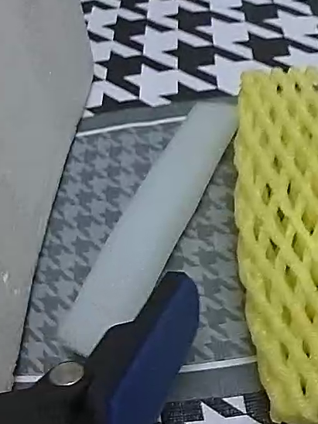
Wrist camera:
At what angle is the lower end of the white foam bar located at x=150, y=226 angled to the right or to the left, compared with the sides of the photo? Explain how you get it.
Ends: lower x=80, y=354; upper x=228, y=101
Result: To the left by 30 degrees
